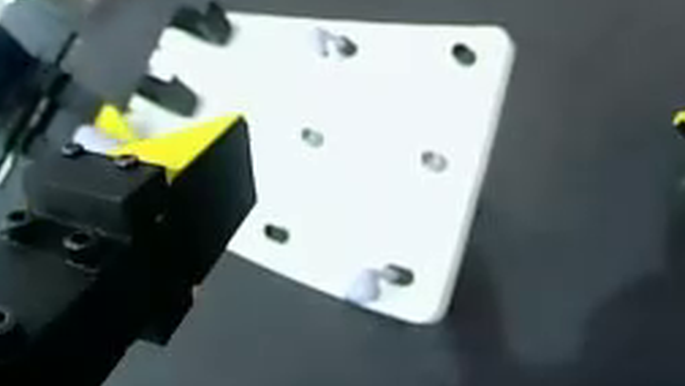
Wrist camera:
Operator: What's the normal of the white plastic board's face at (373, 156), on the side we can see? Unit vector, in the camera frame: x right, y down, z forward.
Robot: (-0.55, -0.27, -0.79)
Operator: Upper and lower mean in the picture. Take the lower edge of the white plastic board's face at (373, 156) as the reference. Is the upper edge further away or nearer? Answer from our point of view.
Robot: Further away
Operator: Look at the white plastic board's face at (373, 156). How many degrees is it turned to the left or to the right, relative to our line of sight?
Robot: 33 degrees left
